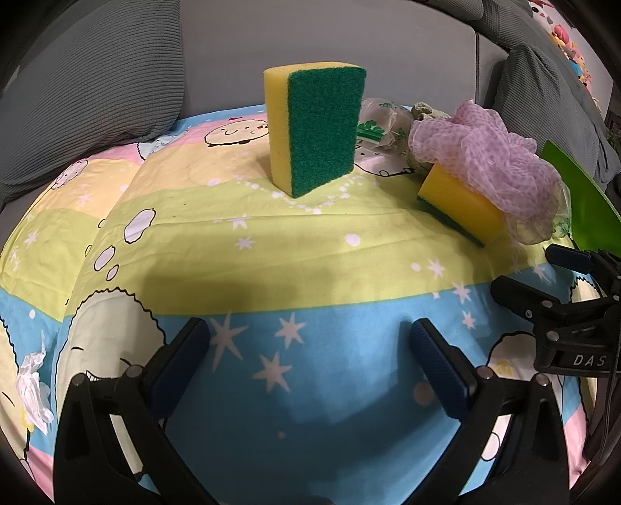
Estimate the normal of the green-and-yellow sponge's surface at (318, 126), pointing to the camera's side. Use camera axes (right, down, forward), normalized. (0.61, 0.61, -0.51)
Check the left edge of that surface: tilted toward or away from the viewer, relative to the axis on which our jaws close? Toward.
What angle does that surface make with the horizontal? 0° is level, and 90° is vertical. 89 deg.
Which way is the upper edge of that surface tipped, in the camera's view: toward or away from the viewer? Toward.
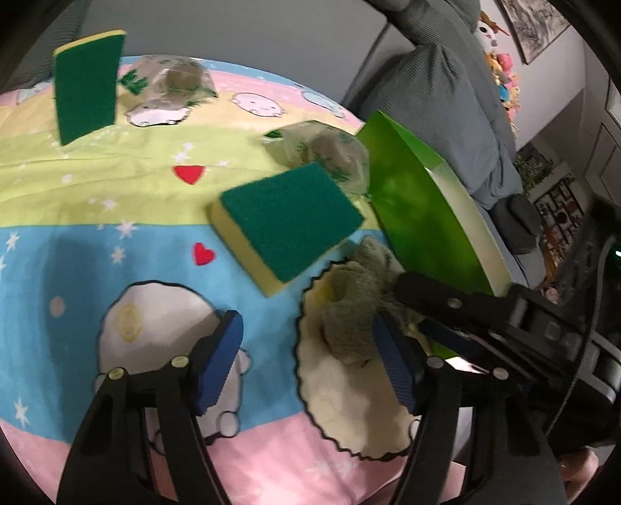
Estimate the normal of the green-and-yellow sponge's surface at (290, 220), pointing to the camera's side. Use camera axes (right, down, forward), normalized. (0.48, -0.43, -0.77)
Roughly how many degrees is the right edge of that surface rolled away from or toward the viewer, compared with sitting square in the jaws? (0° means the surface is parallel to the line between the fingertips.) Away by 28 deg.
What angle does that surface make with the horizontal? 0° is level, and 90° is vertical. 5 deg.
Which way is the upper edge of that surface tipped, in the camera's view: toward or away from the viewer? Away.
